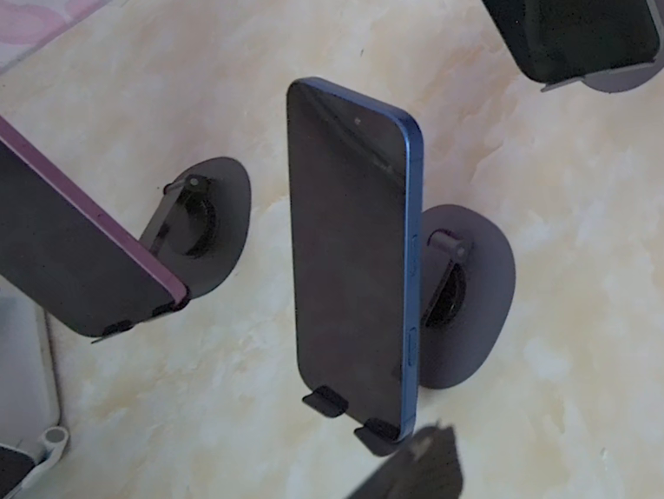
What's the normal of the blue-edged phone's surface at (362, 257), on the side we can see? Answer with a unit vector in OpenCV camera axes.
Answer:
(-0.80, 0.33, -0.50)
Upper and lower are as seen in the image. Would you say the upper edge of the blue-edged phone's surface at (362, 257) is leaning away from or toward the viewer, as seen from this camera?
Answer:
toward the viewer
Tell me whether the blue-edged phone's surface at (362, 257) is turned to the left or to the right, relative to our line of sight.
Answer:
to the left
